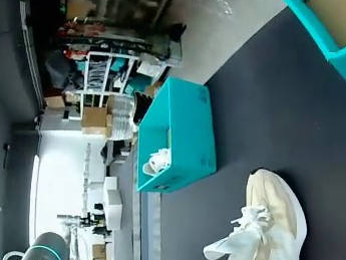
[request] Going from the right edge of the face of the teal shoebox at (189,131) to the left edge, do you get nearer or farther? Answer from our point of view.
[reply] nearer
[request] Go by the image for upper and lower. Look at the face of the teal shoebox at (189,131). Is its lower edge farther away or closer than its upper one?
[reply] closer
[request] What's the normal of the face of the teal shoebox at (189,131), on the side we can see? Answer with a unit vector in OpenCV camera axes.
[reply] x=0.40, y=-0.42, z=-0.81
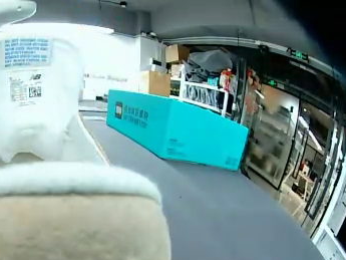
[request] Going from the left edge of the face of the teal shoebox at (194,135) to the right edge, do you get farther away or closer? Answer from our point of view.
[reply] farther away
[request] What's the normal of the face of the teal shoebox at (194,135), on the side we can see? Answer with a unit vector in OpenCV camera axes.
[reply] x=0.56, y=0.26, z=-0.79
